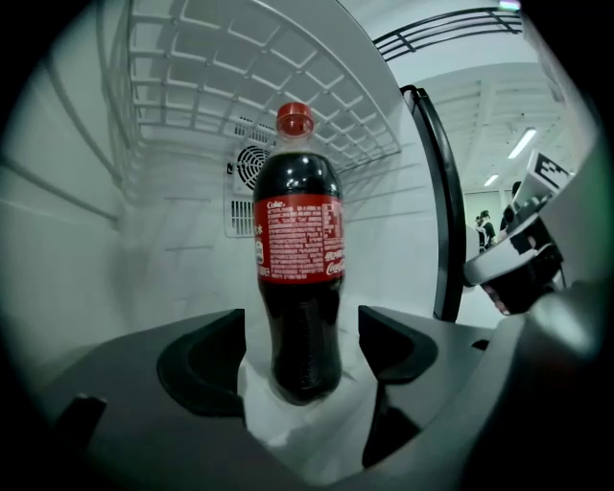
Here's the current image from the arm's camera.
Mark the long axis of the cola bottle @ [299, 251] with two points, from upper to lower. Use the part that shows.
[294, 102] and [308, 404]
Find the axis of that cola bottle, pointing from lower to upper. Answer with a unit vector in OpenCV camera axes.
[-0.05, -1.00, 0.07]
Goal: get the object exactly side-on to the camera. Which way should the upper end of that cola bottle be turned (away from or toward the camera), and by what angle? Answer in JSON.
{"turn": "toward", "degrees": 5}
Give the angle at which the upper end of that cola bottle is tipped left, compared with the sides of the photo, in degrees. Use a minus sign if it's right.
3
